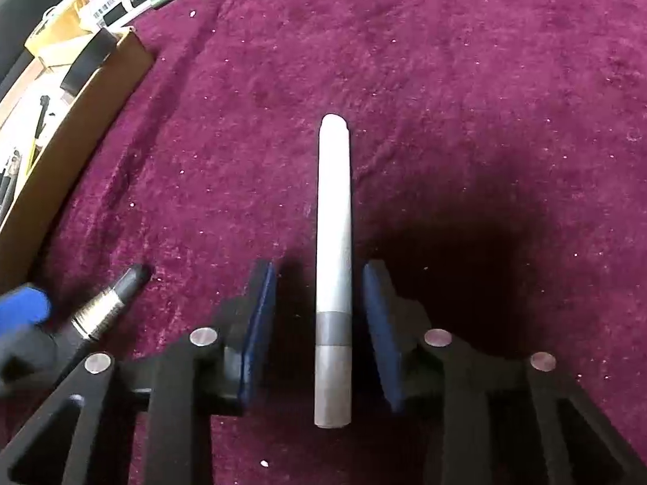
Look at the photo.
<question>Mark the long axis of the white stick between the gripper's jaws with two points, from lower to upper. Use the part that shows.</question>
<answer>(331, 429) and (333, 113)</answer>
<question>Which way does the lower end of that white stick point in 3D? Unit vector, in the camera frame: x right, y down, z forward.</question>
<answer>[-0.01, 0.95, -0.32]</answer>
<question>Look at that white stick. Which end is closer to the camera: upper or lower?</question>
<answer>the lower end</answer>
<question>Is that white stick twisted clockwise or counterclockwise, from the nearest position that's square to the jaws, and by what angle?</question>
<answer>clockwise by 2°</answer>
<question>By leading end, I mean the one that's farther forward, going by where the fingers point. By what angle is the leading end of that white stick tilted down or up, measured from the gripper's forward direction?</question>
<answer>up by 46°</answer>
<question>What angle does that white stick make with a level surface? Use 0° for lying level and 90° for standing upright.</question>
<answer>1°</answer>
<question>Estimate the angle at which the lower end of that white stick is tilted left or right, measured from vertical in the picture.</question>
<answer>0°</answer>
